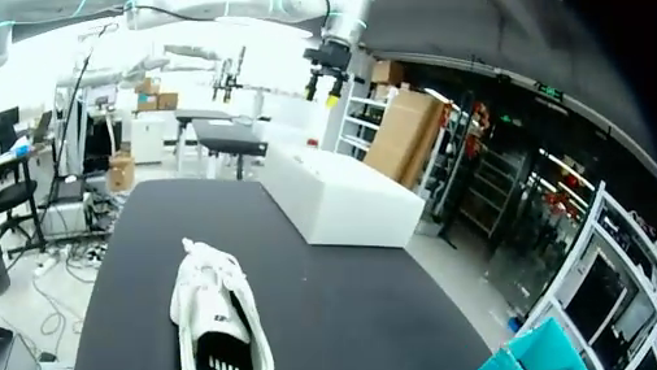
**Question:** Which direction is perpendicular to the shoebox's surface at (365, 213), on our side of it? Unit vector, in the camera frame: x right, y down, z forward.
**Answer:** [0.45, 0.38, -0.81]

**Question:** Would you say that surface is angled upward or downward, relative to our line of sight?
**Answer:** Down.

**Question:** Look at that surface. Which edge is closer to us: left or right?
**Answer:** Left.

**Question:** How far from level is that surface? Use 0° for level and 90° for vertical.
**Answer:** 89 degrees.

